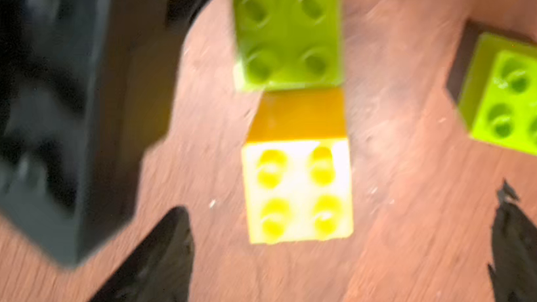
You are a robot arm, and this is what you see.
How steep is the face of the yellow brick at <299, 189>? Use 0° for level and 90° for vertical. 1 deg.
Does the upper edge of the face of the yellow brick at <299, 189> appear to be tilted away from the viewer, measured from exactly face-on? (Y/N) N
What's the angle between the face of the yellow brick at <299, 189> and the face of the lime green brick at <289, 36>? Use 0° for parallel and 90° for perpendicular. 1 deg.
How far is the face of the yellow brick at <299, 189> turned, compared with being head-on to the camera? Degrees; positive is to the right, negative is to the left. -4
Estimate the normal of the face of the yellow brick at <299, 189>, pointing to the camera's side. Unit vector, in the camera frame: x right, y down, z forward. x=-0.13, y=0.49, z=-0.86
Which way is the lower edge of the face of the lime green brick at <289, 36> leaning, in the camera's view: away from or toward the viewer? Away.
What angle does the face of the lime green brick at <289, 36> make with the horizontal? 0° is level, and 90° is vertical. 1 deg.
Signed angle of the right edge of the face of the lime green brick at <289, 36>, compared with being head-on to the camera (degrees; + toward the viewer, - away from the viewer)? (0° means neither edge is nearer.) 6
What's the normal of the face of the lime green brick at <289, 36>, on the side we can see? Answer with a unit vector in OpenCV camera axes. x=-0.13, y=0.49, z=-0.86
